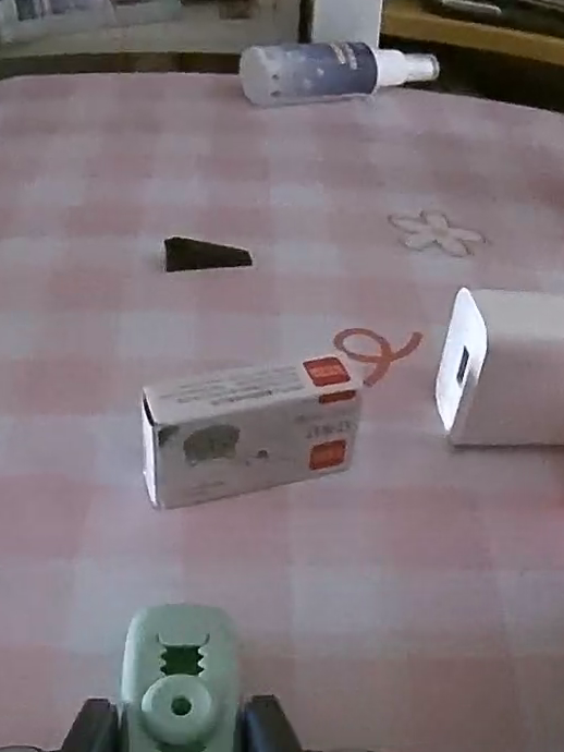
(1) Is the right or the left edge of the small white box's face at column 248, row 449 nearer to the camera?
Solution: the left edge
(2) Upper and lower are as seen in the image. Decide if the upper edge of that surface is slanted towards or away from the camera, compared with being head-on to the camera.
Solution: towards the camera
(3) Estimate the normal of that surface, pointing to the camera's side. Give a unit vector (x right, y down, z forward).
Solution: [0.37, 0.56, -0.74]
